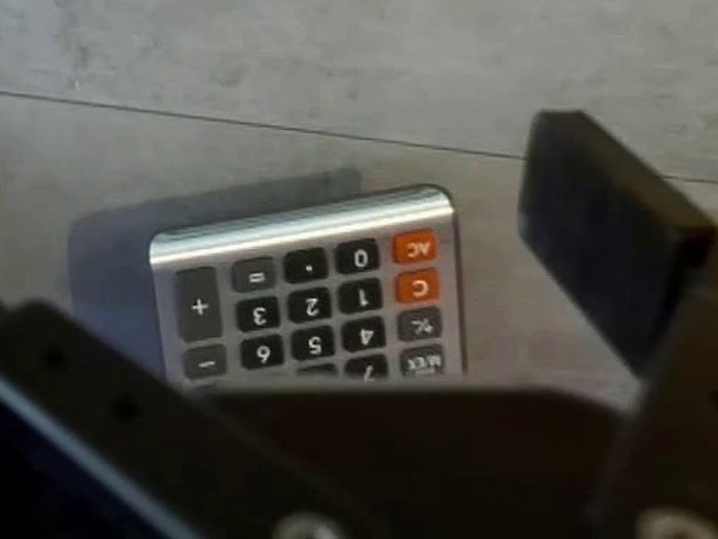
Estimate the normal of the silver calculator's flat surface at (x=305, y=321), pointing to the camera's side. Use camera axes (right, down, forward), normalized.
[0.32, 0.38, -0.87]

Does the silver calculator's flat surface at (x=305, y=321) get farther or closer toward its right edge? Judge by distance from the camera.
Farther

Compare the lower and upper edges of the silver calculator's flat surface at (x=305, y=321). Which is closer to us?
The upper edge

